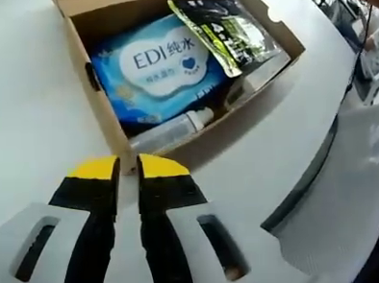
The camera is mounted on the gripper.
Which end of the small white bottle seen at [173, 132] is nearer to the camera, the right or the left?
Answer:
left
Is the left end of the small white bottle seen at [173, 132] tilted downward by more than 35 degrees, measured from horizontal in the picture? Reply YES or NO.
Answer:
NO
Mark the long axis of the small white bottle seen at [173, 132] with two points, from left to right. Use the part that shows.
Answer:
[132, 150] and [212, 111]
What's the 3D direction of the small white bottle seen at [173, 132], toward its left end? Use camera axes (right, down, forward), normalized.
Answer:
(-0.79, 0.43, -0.43)
